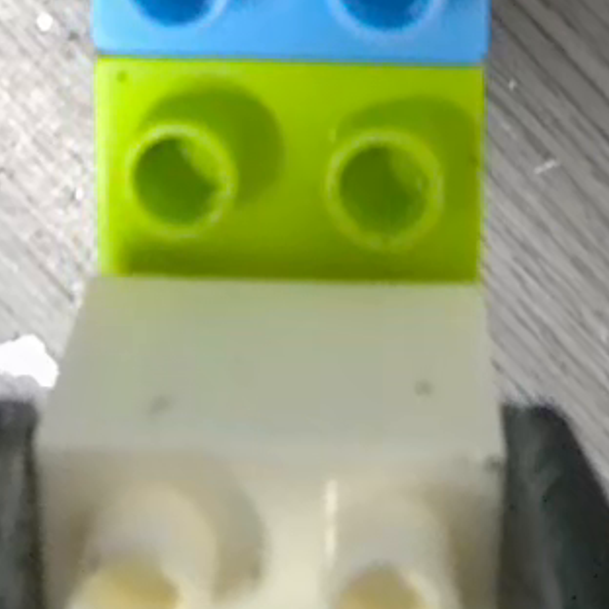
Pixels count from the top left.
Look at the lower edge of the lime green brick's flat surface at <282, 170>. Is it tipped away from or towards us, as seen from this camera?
Away
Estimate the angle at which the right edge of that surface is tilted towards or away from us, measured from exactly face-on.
Towards by 4 degrees
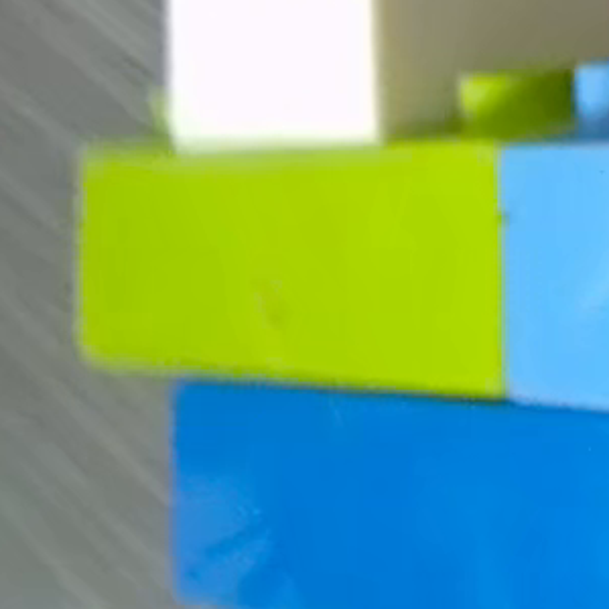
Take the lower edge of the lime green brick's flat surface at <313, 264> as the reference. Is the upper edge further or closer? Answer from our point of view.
Closer
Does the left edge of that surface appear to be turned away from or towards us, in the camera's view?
Away
